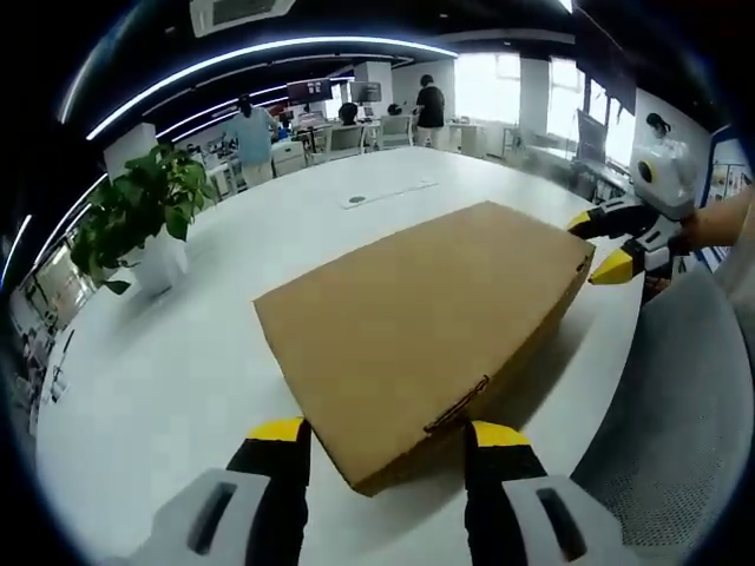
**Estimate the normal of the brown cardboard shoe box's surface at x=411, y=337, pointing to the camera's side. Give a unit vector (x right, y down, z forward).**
(-0.12, -0.78, -0.62)

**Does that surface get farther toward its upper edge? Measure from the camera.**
yes

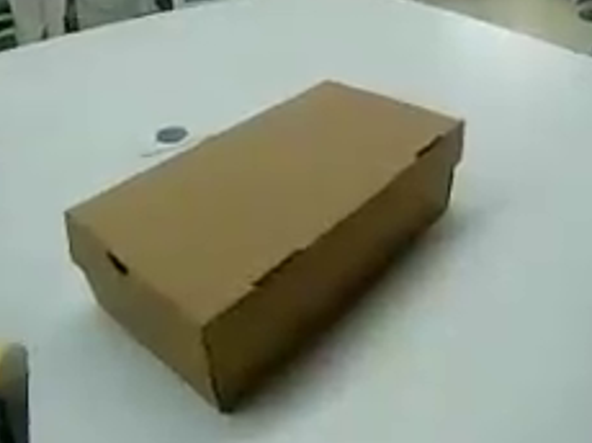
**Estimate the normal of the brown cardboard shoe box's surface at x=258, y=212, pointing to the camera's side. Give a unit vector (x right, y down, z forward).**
(-0.04, -0.79, -0.61)

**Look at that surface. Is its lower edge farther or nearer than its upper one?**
nearer

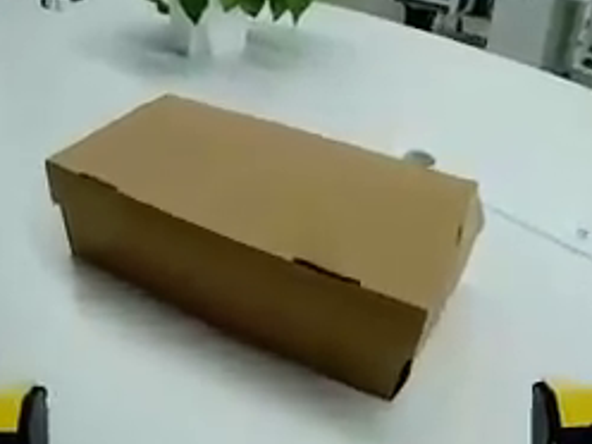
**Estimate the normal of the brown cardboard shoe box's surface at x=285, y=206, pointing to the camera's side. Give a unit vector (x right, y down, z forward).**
(0.06, -0.80, -0.60)

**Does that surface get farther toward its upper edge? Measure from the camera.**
yes

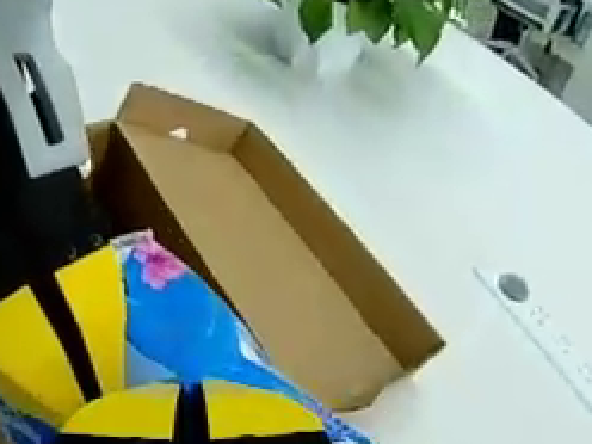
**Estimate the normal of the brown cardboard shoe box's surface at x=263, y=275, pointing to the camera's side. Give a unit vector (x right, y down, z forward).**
(0.60, -0.73, -0.32)

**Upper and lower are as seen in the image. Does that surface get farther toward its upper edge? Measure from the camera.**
yes

